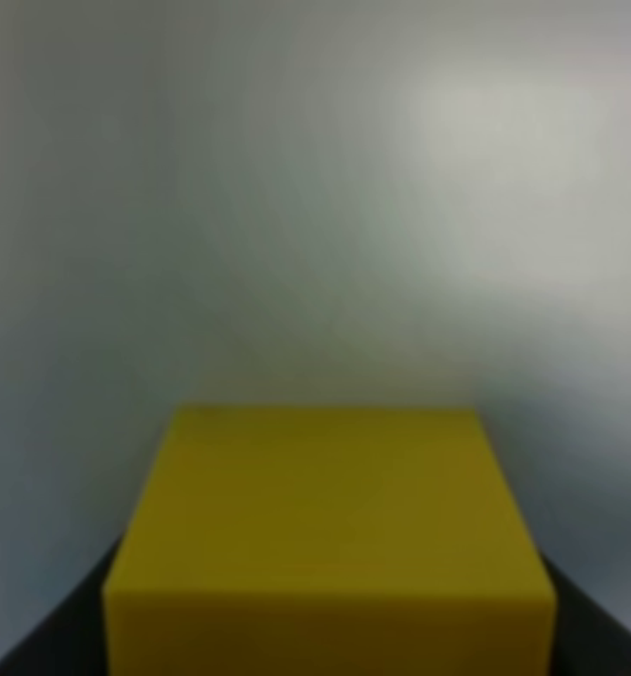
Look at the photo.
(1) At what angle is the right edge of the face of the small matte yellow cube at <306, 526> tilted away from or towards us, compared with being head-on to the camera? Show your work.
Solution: Normal (right, down, forward): (0.02, -0.91, -0.42)
Result: Away by 2 degrees
